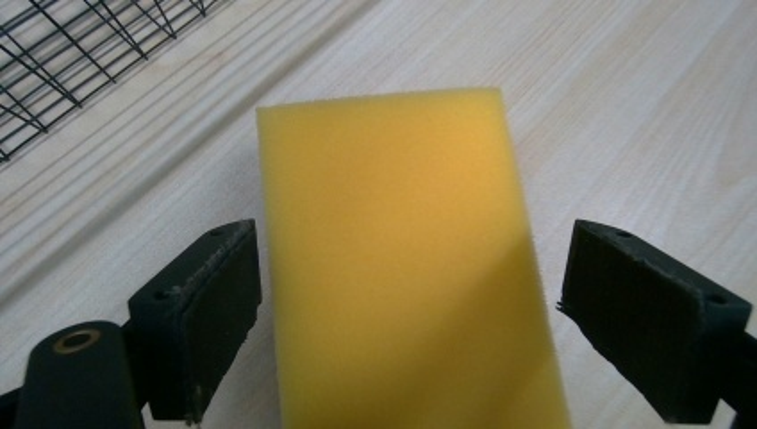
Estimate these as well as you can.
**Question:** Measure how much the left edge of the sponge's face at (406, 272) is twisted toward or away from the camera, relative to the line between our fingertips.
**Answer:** 4° toward the camera

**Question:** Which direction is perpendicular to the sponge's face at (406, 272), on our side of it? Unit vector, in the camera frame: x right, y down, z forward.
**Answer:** [0.07, -0.20, -0.98]

